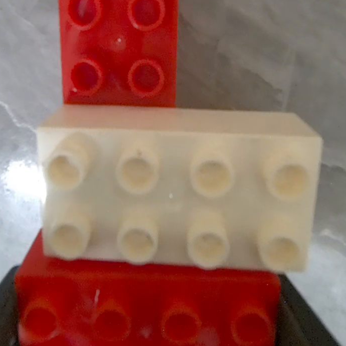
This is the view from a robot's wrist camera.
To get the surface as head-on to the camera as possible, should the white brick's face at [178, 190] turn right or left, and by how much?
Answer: turn it 3° left
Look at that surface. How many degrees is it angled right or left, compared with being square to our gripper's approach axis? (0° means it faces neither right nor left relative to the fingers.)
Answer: 1° left
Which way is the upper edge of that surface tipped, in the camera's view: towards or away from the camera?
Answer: towards
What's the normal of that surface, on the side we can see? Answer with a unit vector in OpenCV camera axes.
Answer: [0.04, 0.36, -0.93]
